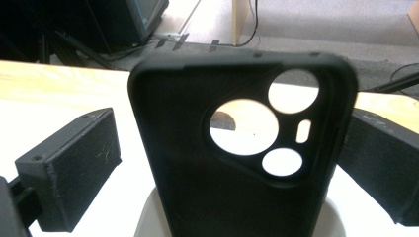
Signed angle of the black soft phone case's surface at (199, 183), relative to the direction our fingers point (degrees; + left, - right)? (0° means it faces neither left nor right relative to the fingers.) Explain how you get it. Normal (right, down, forward): (-0.06, 0.48, -0.87)
Fingers: (-0.01, -0.31, 0.95)
Result: 4
